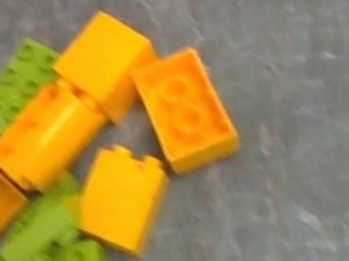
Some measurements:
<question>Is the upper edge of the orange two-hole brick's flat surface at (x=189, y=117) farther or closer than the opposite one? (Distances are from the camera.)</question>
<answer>farther</answer>
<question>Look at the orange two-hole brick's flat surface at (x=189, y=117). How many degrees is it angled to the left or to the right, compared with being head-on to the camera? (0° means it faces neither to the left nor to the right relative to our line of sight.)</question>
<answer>to the left by 11 deg</answer>
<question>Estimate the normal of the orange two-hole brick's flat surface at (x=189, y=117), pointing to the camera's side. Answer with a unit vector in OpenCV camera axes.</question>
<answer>x=-0.19, y=-0.31, z=-0.93</answer>
